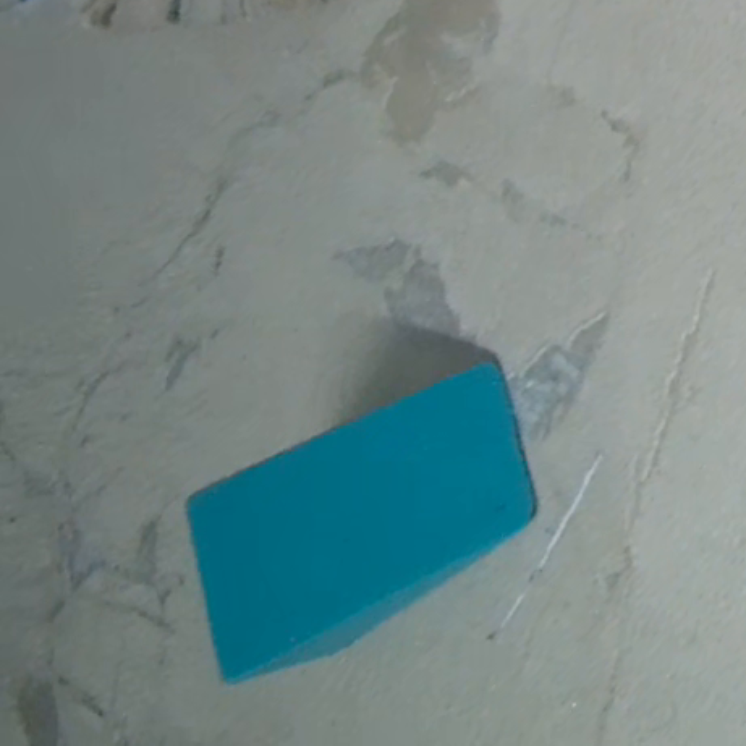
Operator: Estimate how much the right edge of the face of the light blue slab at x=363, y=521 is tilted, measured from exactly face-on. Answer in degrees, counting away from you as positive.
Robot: -18
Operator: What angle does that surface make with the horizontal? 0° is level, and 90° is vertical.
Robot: 47 deg
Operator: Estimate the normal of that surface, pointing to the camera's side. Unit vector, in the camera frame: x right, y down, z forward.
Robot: [-0.31, -0.11, -0.94]
